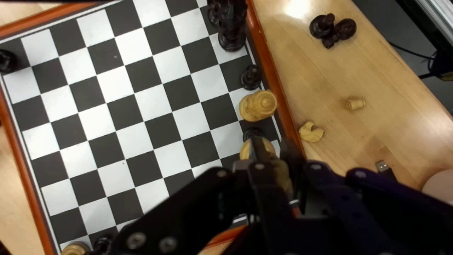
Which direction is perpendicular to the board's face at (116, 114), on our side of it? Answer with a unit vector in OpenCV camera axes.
(-0.01, 0.01, -1.00)
